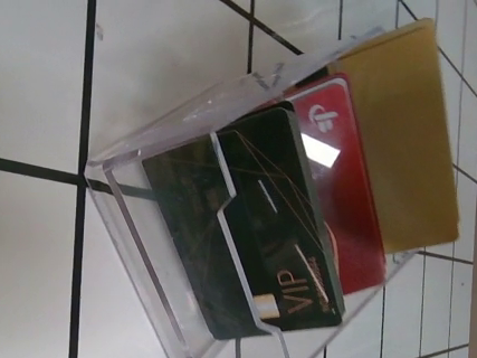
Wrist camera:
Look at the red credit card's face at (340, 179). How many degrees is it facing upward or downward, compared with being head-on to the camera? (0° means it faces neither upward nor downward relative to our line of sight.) downward by 14 degrees
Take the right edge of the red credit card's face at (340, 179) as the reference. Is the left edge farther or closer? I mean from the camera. closer
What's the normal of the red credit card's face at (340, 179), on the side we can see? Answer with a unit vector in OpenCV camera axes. [0.20, 0.21, -0.96]
